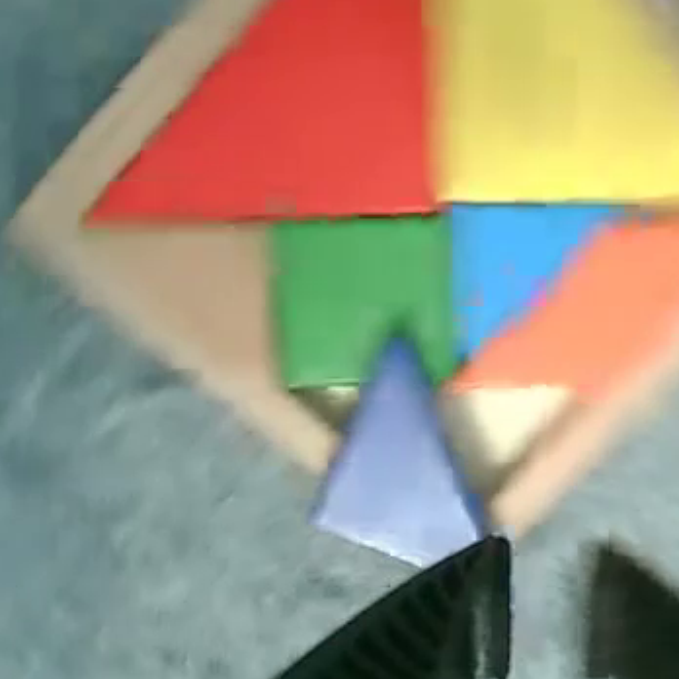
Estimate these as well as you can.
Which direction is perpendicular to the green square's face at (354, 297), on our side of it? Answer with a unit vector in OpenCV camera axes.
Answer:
(-0.14, 0.26, -0.96)
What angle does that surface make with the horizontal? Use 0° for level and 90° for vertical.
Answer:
0°
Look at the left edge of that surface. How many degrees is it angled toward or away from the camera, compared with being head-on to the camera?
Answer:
7° away
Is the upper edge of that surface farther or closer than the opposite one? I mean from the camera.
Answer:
closer
